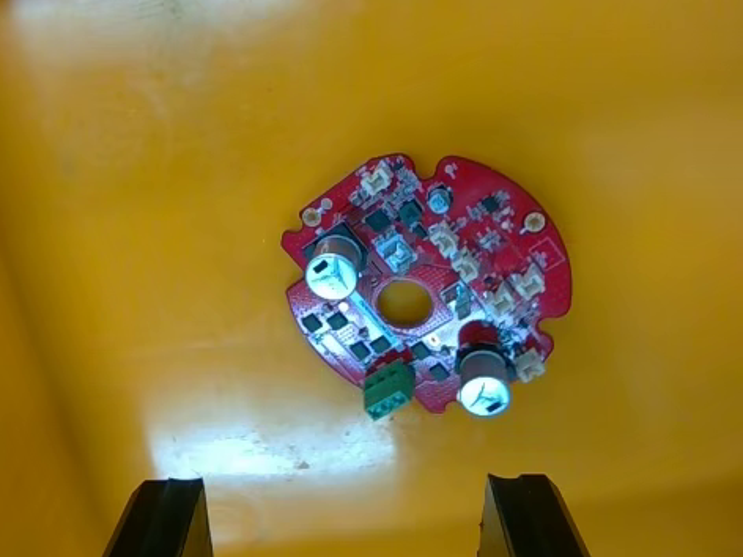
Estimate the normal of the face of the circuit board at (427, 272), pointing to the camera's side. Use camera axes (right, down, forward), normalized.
x=-0.10, y=0.44, z=-0.89
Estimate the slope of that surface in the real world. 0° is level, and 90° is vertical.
8 degrees
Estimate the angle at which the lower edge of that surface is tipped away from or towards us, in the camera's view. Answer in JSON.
{"direction": "away", "degrees": 26}
